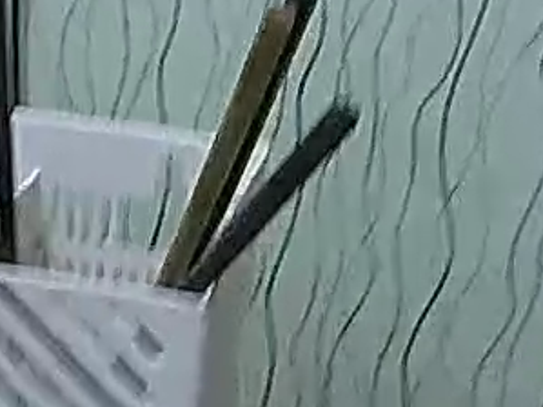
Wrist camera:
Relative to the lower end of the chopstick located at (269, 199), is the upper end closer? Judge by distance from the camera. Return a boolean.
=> True
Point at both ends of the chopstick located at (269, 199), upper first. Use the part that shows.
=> (352, 105) and (186, 294)
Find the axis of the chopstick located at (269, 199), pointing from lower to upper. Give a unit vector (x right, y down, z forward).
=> (0.47, -0.53, -0.71)
